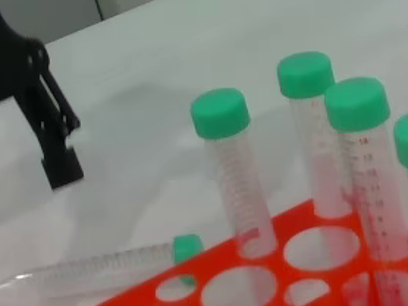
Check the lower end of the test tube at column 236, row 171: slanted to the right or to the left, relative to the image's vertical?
right
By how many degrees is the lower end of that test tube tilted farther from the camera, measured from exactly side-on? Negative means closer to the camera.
40
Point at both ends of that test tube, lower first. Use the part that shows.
column 260, row 257 and column 213, row 90
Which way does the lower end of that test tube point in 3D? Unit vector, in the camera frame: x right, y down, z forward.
(0.22, 0.76, 0.61)
